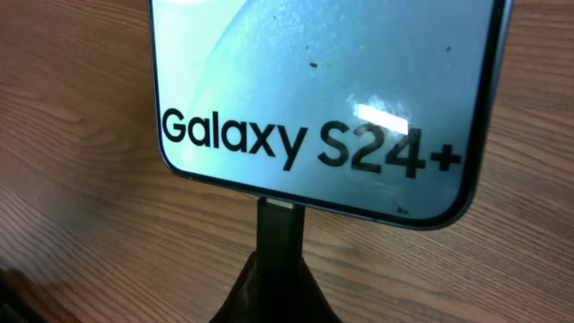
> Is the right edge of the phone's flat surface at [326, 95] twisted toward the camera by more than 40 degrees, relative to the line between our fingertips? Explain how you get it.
Normal (right, down, forward): (-0.38, 0.22, -0.90)
Line between the fingertips: (1.00, 0.01, 0.00)
Result: no
